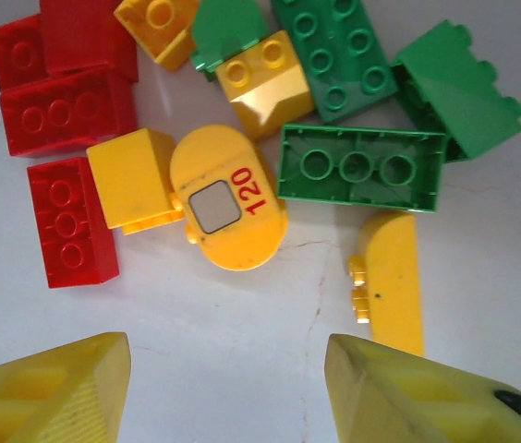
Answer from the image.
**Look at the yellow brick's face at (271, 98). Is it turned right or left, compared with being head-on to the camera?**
Right

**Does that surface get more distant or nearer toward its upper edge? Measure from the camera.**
Nearer

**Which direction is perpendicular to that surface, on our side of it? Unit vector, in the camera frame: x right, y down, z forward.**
[0.18, 0.74, -0.65]

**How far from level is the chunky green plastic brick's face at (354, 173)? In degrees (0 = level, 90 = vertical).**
1°

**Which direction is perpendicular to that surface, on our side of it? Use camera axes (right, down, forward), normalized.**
[-0.15, 0.10, -0.98]

